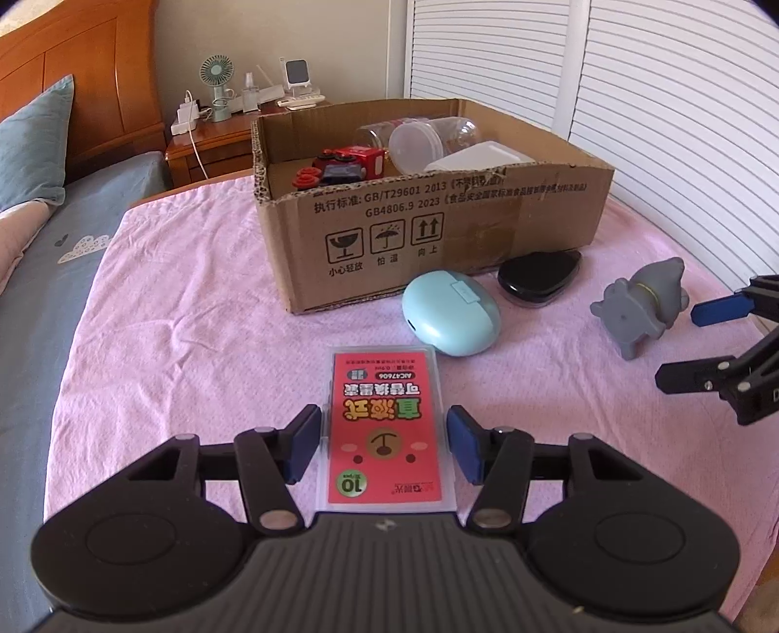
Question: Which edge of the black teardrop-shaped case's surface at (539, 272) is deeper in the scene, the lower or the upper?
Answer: upper

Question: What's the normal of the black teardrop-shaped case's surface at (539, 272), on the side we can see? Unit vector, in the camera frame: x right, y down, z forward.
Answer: [0.05, -0.70, -0.71]

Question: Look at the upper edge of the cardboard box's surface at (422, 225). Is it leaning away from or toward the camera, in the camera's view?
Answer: toward

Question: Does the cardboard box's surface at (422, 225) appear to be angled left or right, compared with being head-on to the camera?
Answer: right

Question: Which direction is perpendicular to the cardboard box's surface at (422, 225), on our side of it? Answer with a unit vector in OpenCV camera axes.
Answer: [0.36, 0.66, -0.66]

